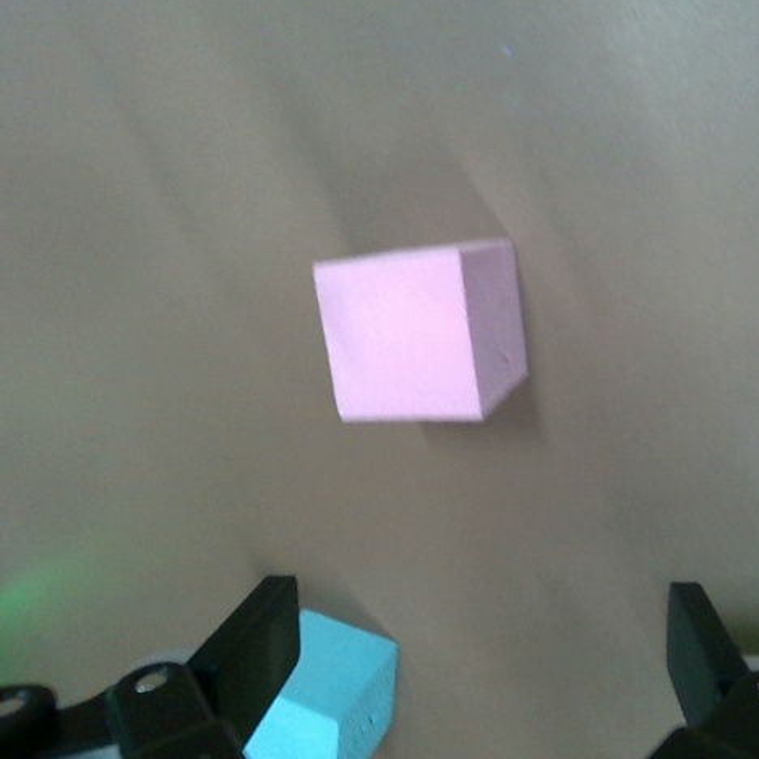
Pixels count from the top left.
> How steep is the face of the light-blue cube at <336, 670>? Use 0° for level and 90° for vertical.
90 degrees
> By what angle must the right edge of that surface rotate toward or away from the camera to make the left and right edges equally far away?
turn it 1 degree toward the camera
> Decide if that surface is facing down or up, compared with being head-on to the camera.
up
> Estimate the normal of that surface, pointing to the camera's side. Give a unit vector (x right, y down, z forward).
(0.08, -0.94, -0.34)
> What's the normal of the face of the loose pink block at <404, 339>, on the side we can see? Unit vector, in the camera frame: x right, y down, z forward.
(-0.48, 0.25, -0.84)
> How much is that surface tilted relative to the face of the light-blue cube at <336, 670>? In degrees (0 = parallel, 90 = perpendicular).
89 degrees
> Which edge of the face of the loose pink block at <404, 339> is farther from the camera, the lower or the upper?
lower
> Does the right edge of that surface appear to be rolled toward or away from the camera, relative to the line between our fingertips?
toward
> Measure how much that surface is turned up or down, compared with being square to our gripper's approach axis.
9 degrees down
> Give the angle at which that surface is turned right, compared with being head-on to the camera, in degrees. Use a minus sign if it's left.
-27
